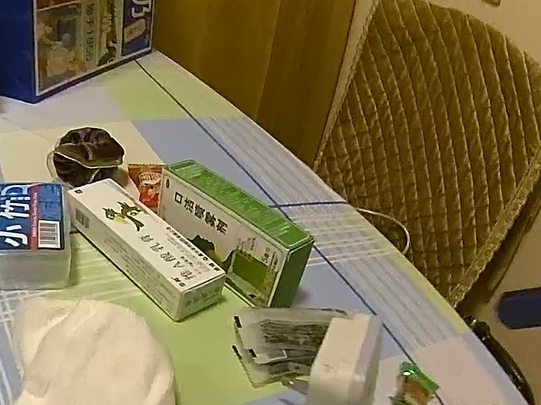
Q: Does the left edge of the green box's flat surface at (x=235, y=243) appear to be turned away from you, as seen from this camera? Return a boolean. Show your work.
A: Normal (right, down, forward): x=-0.59, y=0.21, z=-0.78
Result: true
